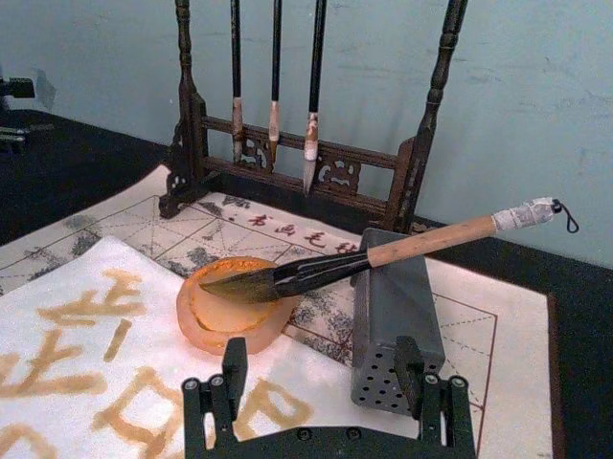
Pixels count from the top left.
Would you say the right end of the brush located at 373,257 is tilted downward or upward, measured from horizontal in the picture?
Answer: Up
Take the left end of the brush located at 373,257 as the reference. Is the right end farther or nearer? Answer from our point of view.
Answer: Nearer
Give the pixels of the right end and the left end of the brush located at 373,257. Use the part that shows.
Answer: 566,204 and 204,302
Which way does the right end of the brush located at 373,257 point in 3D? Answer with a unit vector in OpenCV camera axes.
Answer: x=0.88, y=-0.28, z=-0.38
